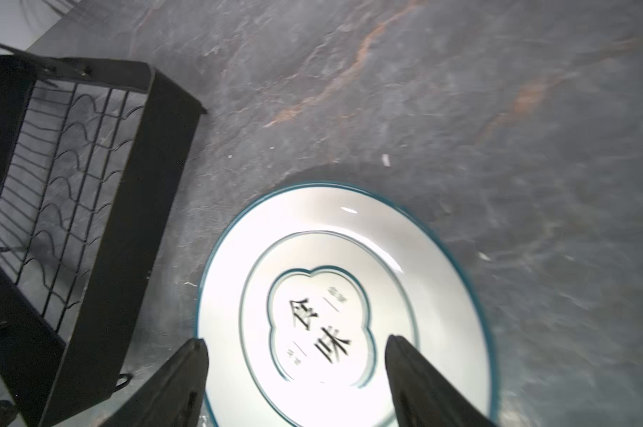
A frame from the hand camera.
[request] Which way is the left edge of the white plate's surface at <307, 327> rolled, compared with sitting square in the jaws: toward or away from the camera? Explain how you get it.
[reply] Normal (right, down, forward): x=-0.29, y=-0.13, z=-0.95
Line between the fingertips: x=0.99, y=0.00, z=0.12
Result: away
